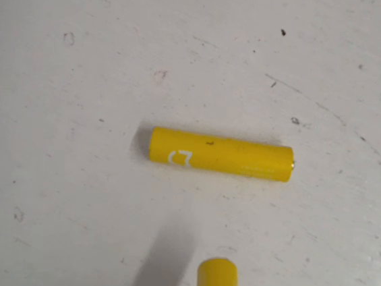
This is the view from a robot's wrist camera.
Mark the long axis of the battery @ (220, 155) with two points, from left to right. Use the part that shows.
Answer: (149, 143) and (293, 167)
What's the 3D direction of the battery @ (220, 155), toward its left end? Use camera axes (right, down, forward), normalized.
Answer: x=-0.99, y=-0.15, z=0.01
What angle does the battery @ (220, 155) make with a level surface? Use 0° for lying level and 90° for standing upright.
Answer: 1°.
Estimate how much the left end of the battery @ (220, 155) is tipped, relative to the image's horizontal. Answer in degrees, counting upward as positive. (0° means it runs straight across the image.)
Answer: 9
